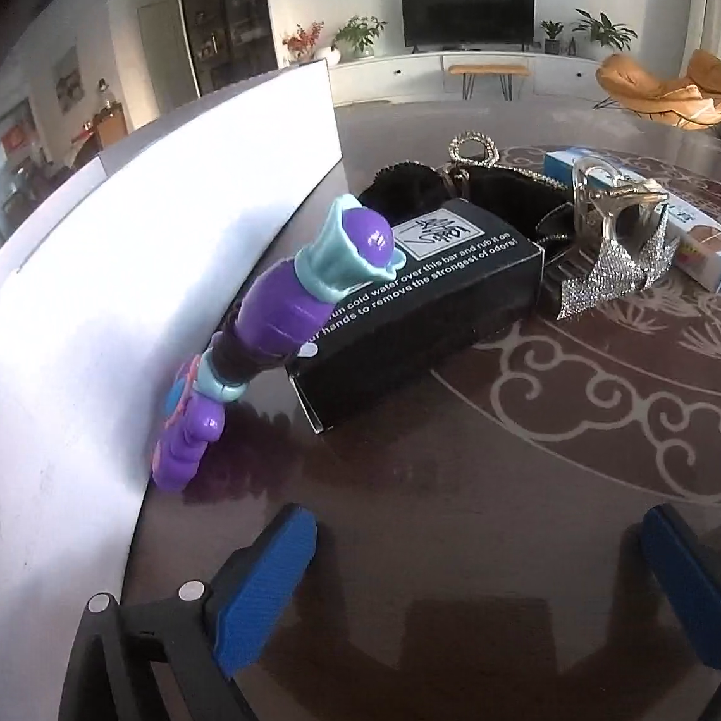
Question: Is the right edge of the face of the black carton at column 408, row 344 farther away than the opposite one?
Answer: Yes.

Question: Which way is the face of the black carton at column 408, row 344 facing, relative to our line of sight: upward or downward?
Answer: Down.

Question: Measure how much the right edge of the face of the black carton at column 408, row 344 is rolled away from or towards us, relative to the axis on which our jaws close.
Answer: Away by 35°.

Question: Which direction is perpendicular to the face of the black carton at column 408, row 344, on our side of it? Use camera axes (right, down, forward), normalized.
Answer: [0.41, 0.59, -0.70]

